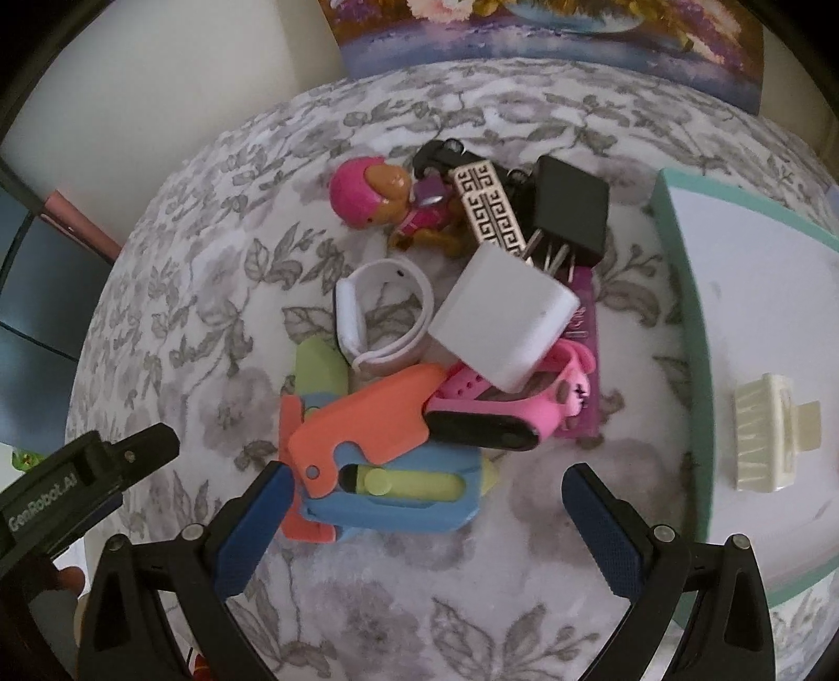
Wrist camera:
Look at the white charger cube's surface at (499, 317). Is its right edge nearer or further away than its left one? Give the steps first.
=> Normal (right, down, forward): (-0.50, -0.06, -0.86)
Result: nearer
